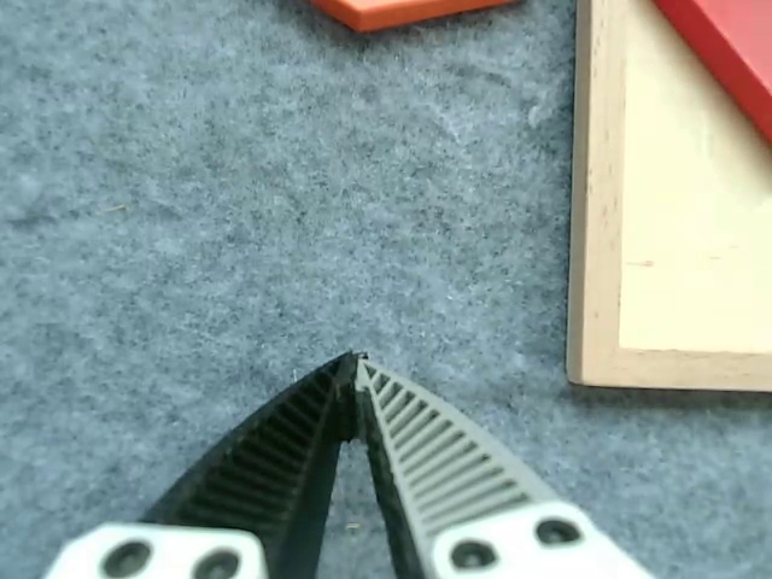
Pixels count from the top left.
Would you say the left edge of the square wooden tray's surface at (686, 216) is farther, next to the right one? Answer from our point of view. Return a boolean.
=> False
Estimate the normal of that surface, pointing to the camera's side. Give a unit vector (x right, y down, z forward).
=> (0.08, -0.05, -1.00)
